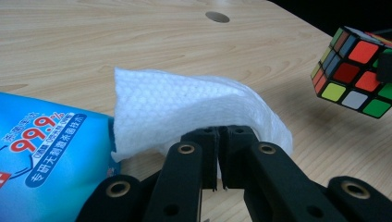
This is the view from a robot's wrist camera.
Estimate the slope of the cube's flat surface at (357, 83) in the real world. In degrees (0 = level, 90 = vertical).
81°

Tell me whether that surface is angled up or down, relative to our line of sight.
down

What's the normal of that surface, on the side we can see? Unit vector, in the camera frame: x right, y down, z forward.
[-0.34, 0.50, -0.79]

